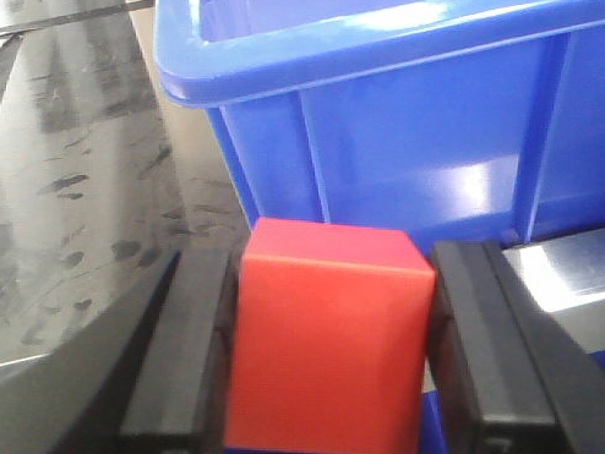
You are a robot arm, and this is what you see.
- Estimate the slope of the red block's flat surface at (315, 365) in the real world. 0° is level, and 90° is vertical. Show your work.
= Normal (right, down, forward): x=-0.08, y=0.19, z=-0.98
Up: x=-0.13, y=-0.61, z=-0.78
Result: 48 degrees
